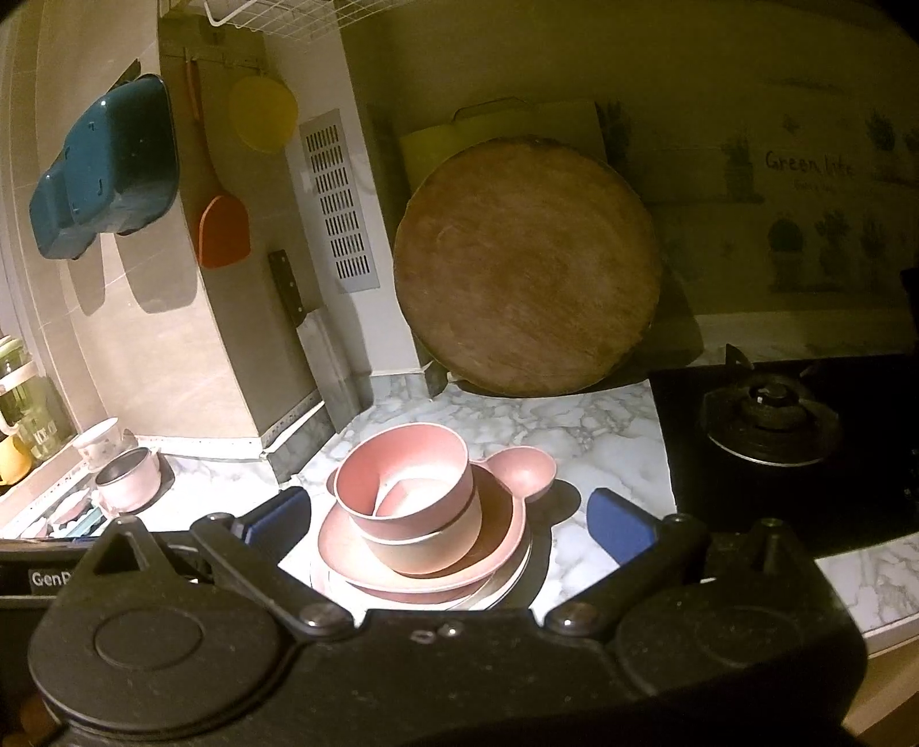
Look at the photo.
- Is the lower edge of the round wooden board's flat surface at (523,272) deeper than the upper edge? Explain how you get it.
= Normal (right, down, forward): x=-0.27, y=0.45, z=-0.85
Result: Yes.
